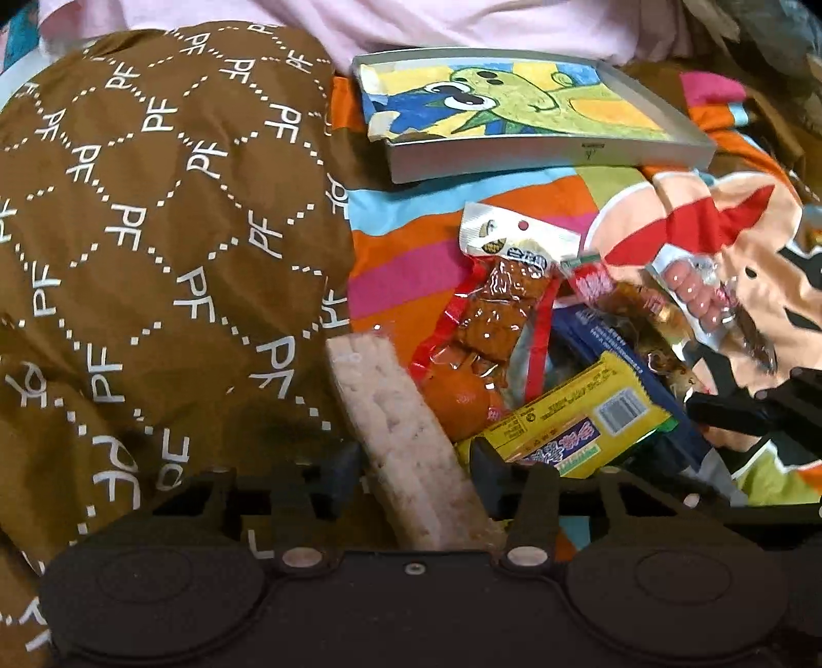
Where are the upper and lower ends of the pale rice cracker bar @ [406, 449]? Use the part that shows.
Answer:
[351, 328] and [464, 567]
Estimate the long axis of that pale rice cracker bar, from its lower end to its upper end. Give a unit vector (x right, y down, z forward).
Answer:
[-0.39, -0.67, 0.63]
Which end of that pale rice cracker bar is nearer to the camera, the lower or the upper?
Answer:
Lower.
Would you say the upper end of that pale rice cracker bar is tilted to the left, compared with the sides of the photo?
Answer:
Yes.
